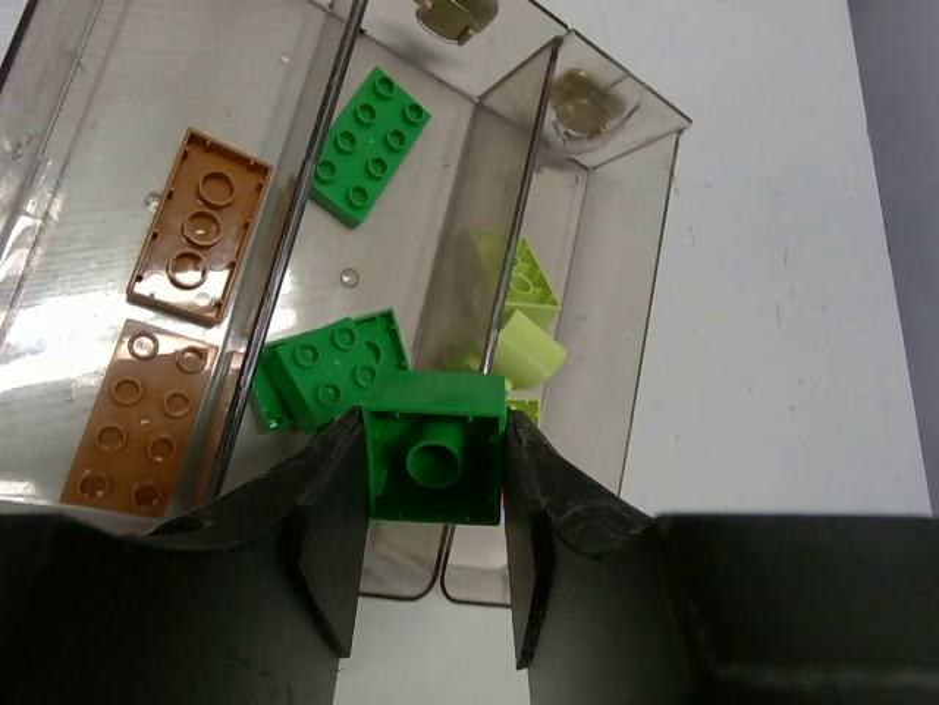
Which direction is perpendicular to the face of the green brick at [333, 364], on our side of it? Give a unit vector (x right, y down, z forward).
(0.49, -0.26, -0.84)
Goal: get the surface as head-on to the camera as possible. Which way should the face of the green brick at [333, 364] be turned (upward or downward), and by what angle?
turn it downward by 14 degrees
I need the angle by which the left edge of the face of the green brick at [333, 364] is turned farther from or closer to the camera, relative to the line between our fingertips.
closer to the camera by 29 degrees
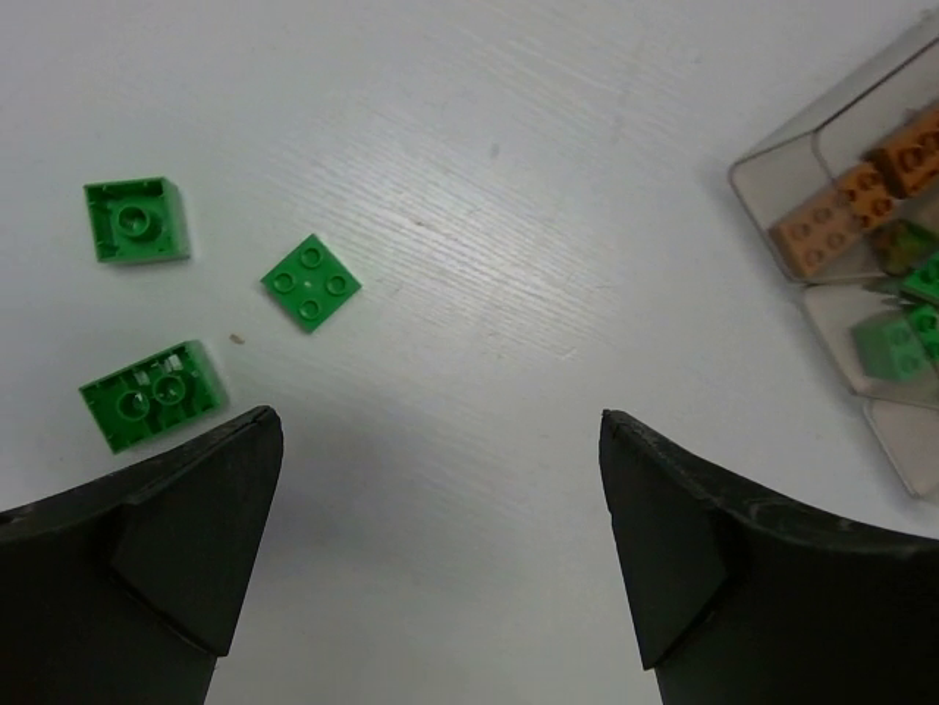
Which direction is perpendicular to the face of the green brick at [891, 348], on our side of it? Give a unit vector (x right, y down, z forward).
(-0.81, 0.57, -0.11)
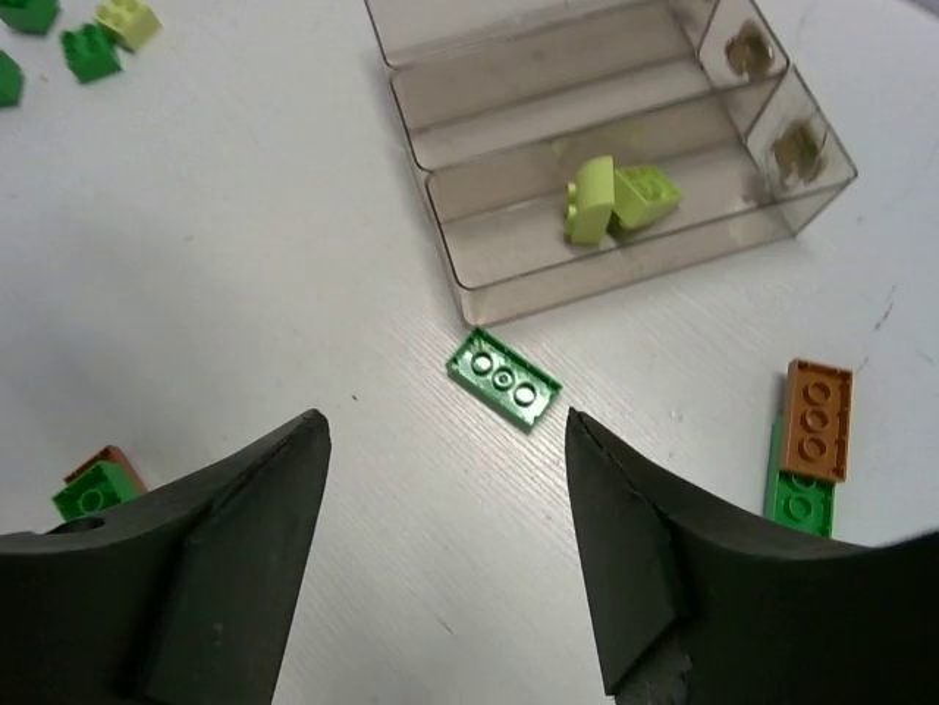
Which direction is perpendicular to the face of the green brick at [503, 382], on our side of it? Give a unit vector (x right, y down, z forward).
(-0.04, -0.35, -0.93)
